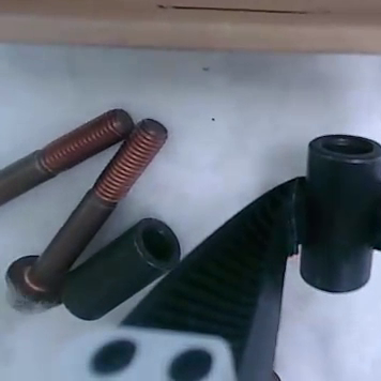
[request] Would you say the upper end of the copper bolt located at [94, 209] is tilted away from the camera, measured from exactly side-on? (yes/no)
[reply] No.
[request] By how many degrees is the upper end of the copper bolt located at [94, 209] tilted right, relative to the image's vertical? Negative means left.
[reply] 38
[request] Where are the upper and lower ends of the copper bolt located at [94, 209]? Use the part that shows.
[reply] [161, 125] and [17, 309]
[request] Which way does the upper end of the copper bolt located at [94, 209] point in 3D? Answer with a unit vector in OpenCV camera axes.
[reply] [0.55, -0.69, -0.47]
